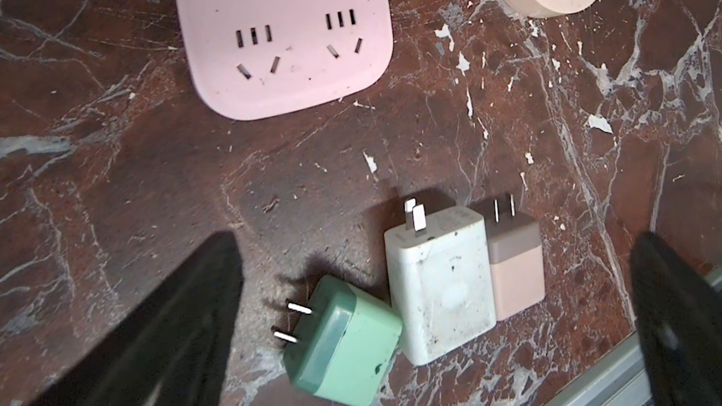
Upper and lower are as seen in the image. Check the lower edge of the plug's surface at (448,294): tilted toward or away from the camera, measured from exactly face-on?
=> away
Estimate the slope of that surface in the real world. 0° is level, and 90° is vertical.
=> 0°
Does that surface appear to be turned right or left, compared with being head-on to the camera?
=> right
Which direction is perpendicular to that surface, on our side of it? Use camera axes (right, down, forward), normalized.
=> [0.34, 0.23, -0.91]
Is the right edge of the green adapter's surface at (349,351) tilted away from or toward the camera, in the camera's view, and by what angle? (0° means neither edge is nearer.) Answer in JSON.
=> {"direction": "away", "degrees": 23}
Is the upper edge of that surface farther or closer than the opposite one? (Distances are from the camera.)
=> closer
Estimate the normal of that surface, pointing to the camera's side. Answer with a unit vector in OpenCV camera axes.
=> [0.36, 0.25, -0.90]
